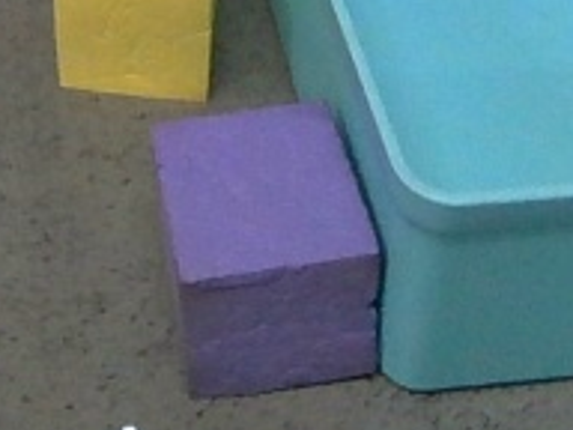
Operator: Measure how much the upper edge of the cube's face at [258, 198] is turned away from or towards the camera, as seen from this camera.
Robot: 39 degrees away
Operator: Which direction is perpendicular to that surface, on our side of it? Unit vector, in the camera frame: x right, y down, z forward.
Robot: [0.06, -0.62, -0.79]
